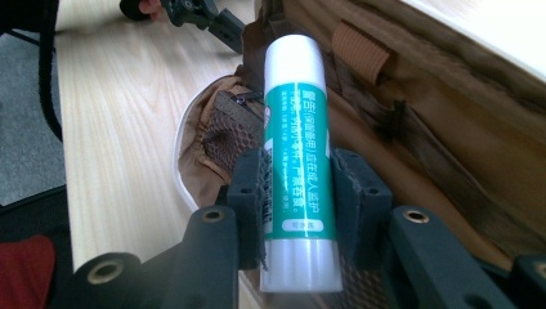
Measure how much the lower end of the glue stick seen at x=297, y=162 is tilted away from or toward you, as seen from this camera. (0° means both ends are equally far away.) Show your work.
Ends: lower x=302, y=292; upper x=293, y=35
Axis, upper to lower (right, down, forward): x=-0.01, y=0.90, z=-0.44
Result: 30° toward me
